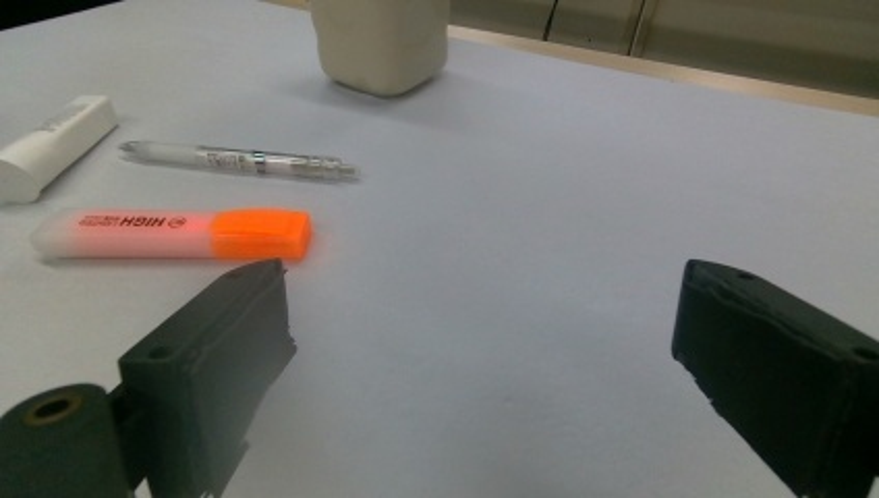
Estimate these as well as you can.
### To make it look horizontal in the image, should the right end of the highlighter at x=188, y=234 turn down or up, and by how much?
0°

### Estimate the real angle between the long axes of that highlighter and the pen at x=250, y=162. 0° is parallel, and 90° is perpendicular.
10°

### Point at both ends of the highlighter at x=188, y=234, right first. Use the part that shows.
x=310, y=234 and x=31, y=234

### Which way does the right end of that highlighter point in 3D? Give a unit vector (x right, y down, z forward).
x=1.00, y=0.00, z=0.04

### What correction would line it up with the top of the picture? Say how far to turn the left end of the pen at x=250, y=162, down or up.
turn it down by 5°

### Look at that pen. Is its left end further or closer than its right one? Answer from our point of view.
further

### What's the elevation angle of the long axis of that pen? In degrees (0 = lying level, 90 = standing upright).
0°

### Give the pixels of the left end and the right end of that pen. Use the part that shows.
x=121, y=150 and x=357, y=172

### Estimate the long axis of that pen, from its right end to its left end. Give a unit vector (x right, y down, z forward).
x=-0.99, y=-0.11, z=0.10

